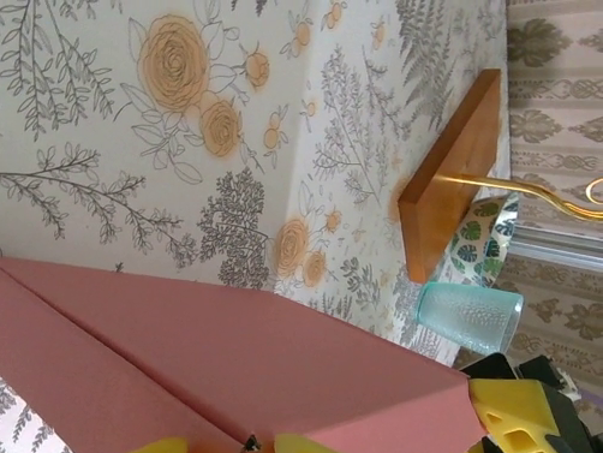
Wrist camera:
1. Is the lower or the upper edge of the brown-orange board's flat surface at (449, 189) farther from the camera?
Lower
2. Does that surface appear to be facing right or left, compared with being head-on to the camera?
Right
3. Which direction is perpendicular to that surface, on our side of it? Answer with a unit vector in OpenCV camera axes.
(0.82, 0.20, -0.53)
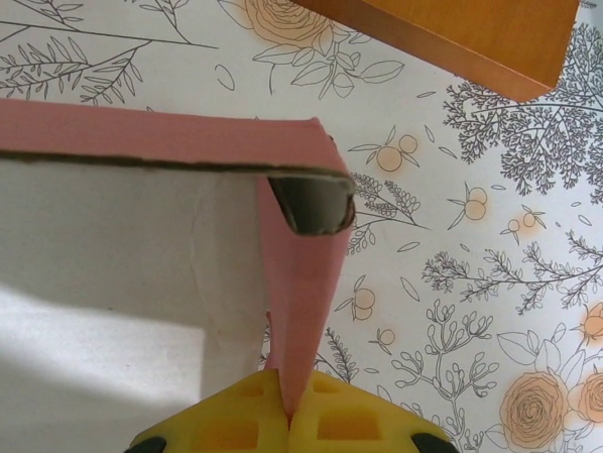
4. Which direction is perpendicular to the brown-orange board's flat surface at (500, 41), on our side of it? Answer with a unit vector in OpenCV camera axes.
(0.26, 0.01, -0.97)
